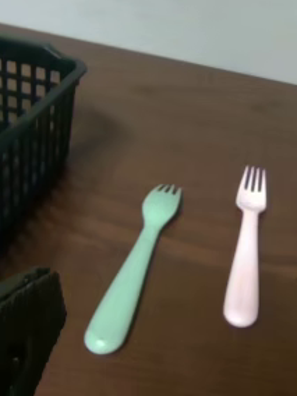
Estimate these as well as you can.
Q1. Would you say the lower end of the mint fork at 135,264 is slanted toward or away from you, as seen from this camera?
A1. Toward.

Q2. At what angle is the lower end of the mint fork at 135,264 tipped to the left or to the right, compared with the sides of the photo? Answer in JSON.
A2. {"direction": "left", "degrees": 23}

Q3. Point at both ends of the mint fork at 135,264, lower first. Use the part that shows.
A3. 97,354 and 169,184

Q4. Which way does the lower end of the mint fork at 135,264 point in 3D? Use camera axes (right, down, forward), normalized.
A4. [-0.28, 0.62, -0.73]

